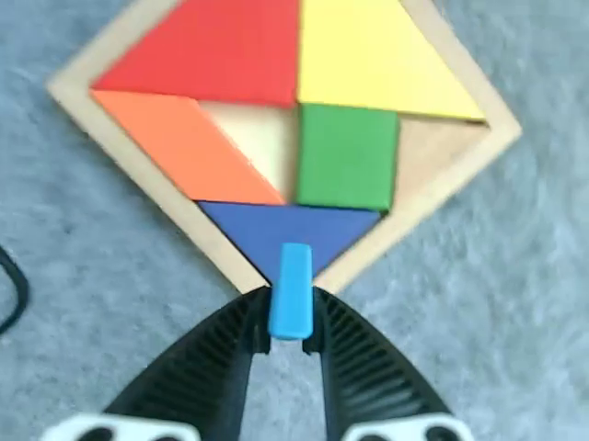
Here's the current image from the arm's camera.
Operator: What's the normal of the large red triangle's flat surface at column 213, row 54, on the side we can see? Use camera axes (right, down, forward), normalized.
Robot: (0.06, 0.14, -0.99)
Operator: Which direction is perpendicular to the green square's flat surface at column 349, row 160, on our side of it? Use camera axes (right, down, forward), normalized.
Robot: (0.05, 0.15, -0.99)
